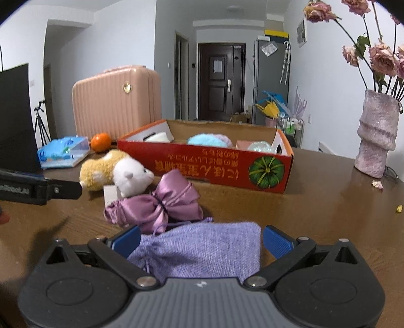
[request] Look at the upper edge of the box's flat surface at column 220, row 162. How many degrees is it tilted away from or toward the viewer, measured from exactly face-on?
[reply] 24° toward
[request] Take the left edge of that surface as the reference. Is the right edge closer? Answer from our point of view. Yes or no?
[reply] yes
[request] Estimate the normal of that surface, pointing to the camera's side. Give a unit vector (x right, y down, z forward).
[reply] (-0.27, 0.41, -0.87)
